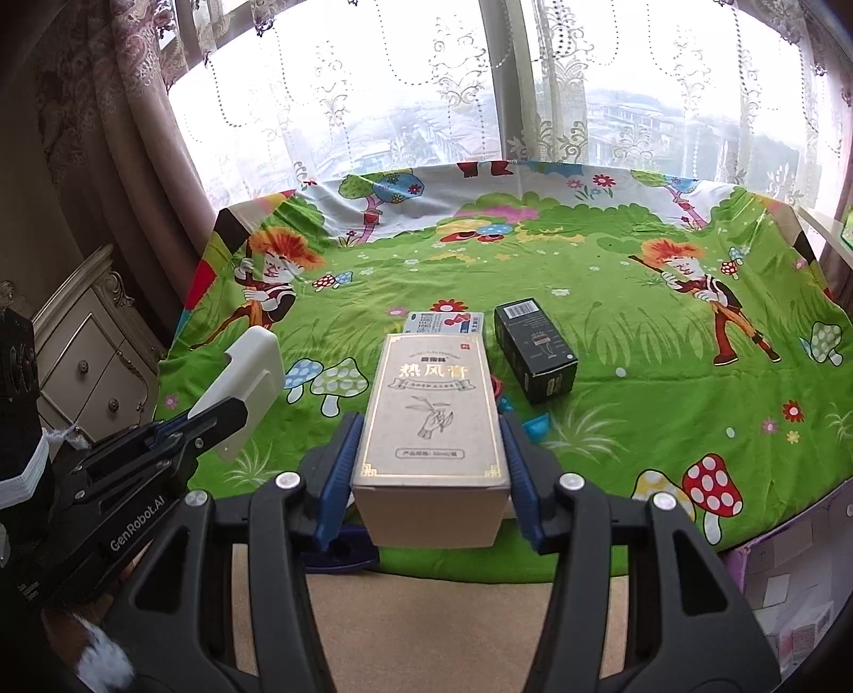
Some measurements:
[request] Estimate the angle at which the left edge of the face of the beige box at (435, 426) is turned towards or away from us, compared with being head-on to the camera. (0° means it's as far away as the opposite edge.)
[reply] 1 degree towards us.
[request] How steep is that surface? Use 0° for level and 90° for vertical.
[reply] 17 degrees.
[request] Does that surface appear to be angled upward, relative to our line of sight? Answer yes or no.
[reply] Yes.
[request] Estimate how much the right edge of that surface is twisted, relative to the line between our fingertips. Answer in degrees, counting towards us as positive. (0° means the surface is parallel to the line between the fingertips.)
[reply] 0
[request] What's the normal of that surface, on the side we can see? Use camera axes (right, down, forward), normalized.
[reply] [0.00, -0.86, -0.51]
